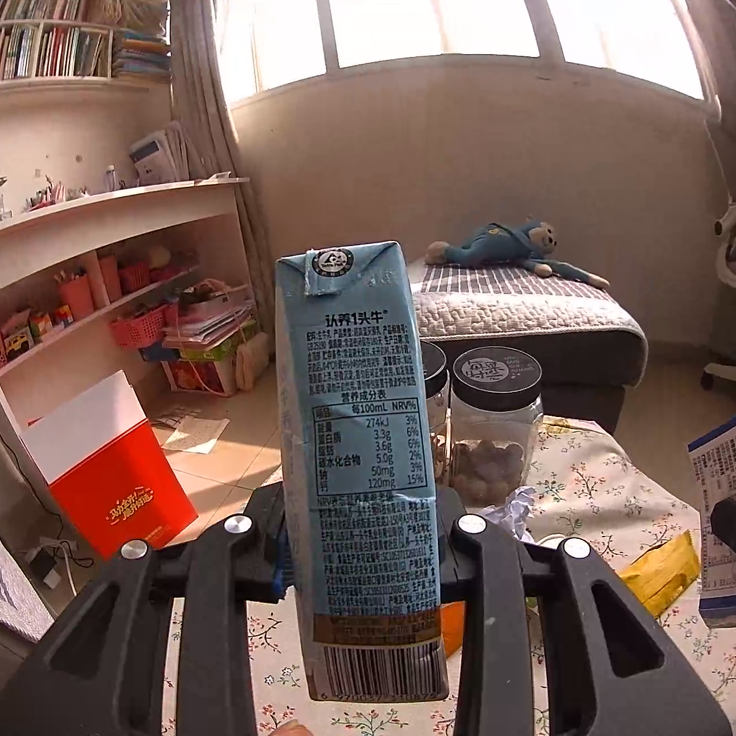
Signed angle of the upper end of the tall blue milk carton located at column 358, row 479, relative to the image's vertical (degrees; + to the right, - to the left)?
-5
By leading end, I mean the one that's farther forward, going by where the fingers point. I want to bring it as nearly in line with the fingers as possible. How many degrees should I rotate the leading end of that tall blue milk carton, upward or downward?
Turn it 58 deg down.
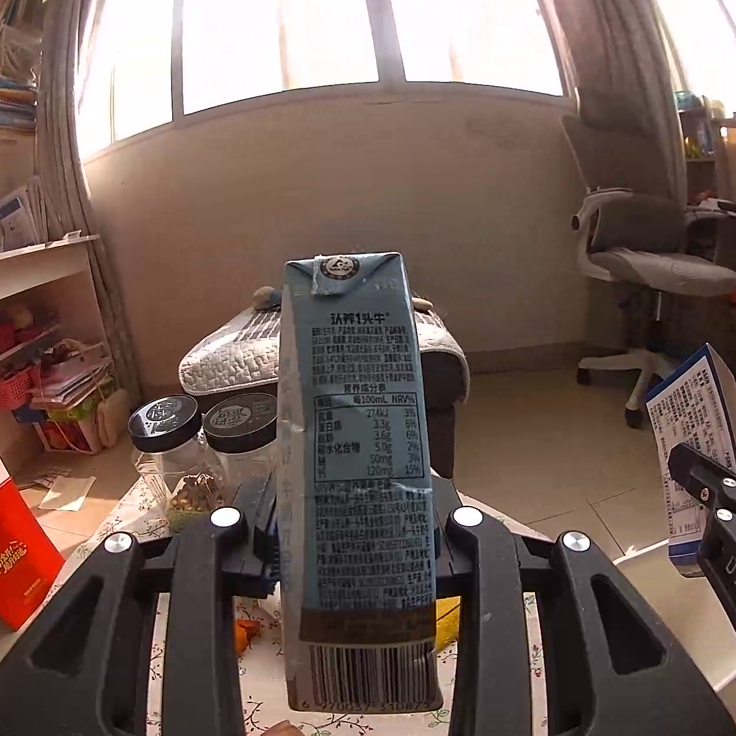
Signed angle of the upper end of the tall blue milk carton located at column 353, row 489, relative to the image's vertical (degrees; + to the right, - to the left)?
-1
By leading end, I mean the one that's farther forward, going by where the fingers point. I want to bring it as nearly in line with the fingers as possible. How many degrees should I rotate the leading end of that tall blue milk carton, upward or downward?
Turn it 53 deg down.
